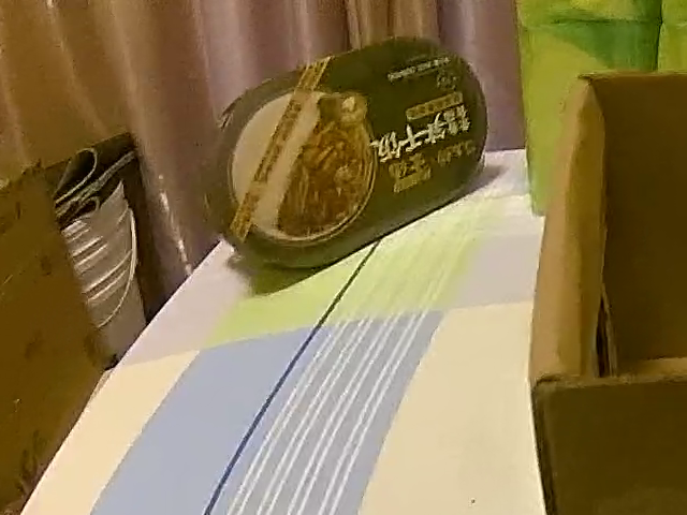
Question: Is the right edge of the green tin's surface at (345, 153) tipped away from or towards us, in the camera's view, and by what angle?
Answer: away from us by 31 deg

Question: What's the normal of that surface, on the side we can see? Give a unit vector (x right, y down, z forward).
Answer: [0.50, -0.09, -0.86]

